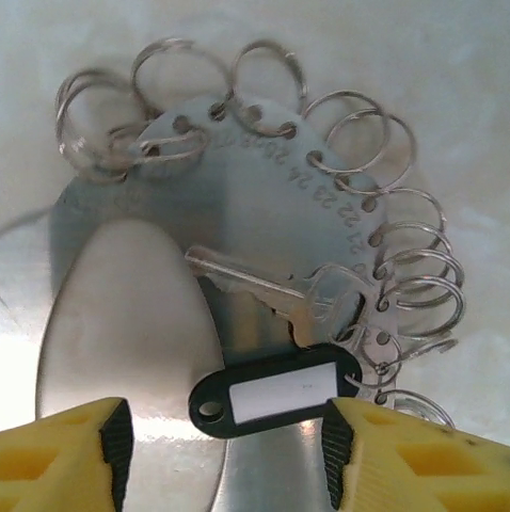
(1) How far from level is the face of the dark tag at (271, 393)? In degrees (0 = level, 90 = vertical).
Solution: 2°
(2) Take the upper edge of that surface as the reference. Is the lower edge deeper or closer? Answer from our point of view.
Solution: deeper
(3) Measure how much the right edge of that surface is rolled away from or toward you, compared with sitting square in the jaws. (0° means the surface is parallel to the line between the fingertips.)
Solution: 9° away
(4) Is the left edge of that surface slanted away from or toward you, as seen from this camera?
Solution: toward
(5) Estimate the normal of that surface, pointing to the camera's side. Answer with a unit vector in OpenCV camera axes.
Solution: (0.24, 0.13, -0.96)
